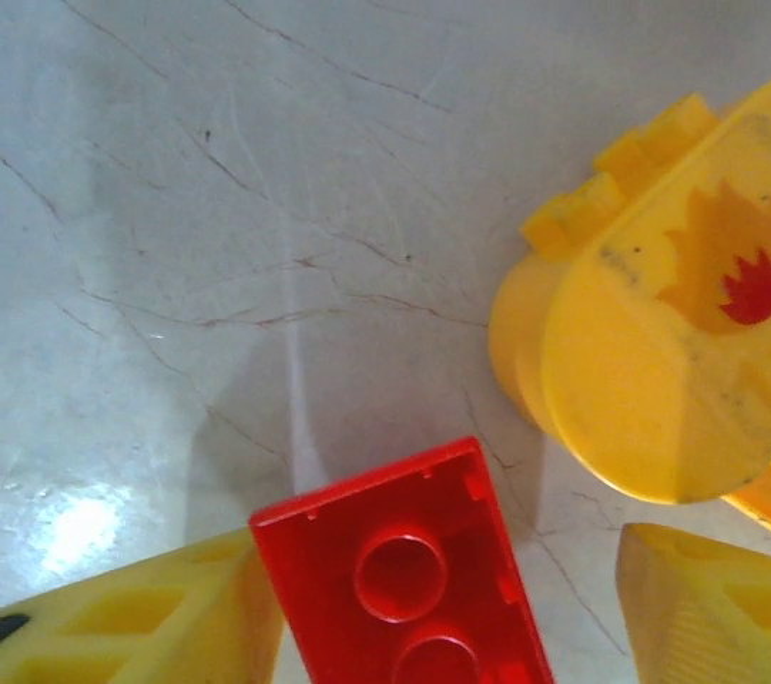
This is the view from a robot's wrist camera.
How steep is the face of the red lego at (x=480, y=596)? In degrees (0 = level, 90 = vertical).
3°.

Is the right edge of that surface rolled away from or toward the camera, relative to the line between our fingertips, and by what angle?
Away by 6°.

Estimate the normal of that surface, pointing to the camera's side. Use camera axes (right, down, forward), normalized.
x=-0.01, y=0.05, z=-1.00

